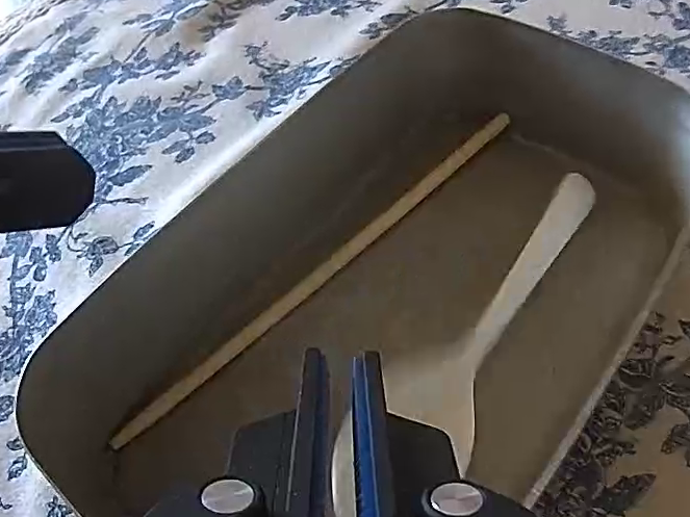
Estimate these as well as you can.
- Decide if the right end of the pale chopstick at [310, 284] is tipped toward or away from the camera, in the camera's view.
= away
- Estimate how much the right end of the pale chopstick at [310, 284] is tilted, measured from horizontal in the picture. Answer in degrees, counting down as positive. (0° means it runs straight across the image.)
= -40
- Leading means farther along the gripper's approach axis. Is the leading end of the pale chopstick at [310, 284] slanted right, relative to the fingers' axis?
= yes
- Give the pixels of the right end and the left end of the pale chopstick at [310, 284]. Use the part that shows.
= [508, 116] and [111, 448]
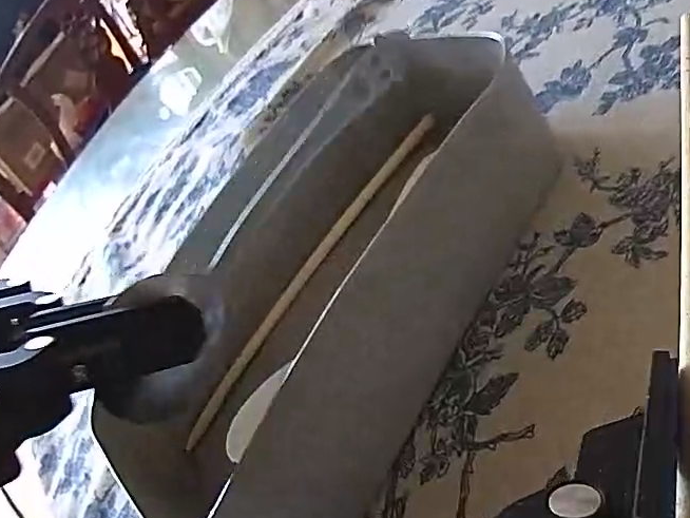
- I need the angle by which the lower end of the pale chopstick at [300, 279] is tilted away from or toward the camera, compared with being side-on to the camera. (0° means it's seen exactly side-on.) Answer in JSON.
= {"direction": "toward", "degrees": 2}
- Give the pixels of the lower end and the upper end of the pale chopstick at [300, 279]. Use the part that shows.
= [186, 450] and [433, 117]
